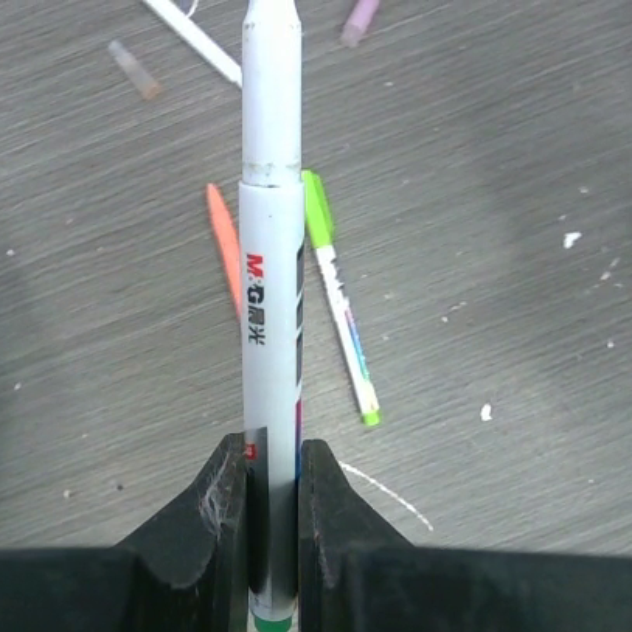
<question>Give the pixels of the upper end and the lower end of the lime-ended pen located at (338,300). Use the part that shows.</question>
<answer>(304,171) and (371,425)</answer>
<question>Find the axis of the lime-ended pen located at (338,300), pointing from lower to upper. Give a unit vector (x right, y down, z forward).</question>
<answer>x=-0.26, y=-0.97, z=0.02</answer>
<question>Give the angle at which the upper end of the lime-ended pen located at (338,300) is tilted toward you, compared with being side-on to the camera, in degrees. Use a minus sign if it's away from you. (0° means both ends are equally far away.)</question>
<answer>-2</answer>
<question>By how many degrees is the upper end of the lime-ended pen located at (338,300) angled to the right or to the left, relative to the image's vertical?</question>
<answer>15° left</answer>
